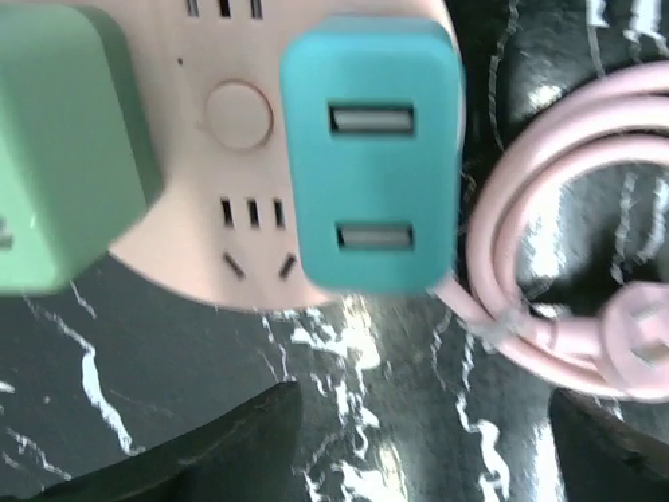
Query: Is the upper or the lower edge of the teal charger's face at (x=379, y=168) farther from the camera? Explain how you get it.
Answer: Normal (right, down, forward): (-0.14, 0.41, -0.90)
Result: The lower edge.
